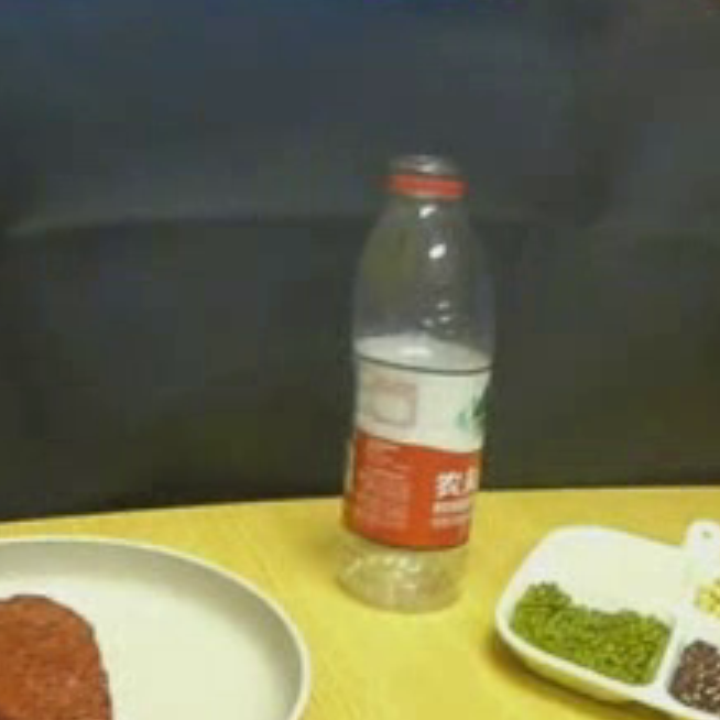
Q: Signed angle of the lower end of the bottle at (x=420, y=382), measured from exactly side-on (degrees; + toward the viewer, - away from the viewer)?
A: -6
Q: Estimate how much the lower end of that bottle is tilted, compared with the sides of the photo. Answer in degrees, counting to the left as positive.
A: 3
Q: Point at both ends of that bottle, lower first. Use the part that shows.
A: (x=397, y=610) and (x=420, y=155)
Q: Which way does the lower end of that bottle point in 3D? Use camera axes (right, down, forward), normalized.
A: (-0.07, 0.99, 0.08)
